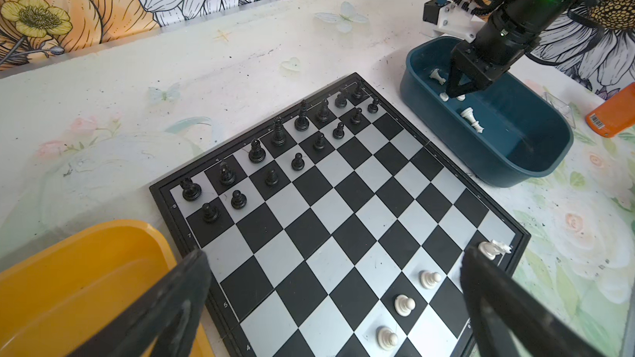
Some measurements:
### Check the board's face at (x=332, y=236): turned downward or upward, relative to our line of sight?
Up

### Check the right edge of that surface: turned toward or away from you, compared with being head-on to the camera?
Away

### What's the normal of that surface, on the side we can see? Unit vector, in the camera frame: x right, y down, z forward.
x=0.11, y=-0.43, z=-0.90

